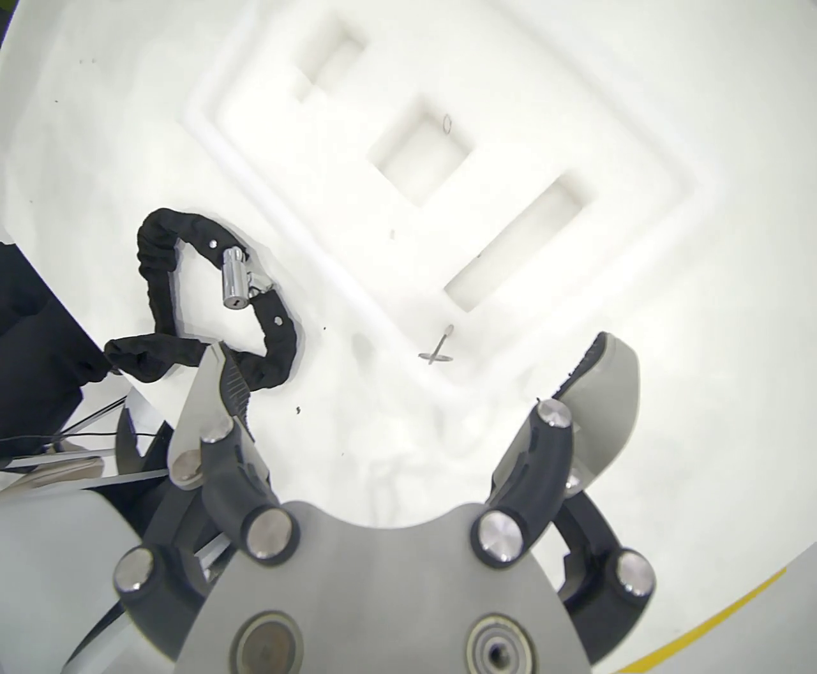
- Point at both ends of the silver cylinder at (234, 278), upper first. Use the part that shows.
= (231, 246) and (238, 309)
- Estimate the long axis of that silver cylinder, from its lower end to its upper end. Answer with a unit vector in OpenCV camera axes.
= (-0.31, -0.88, 0.36)
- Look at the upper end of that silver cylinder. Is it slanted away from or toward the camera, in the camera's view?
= away from the camera
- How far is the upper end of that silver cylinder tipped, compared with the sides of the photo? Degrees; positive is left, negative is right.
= 6
